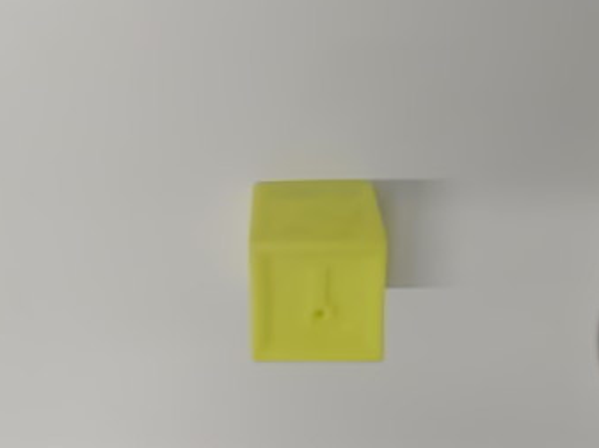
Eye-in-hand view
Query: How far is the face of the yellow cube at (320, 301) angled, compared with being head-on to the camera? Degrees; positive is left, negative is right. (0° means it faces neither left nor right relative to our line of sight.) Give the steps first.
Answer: Normal (right, down, forward): (-0.01, 0.51, -0.86)
Result: -1
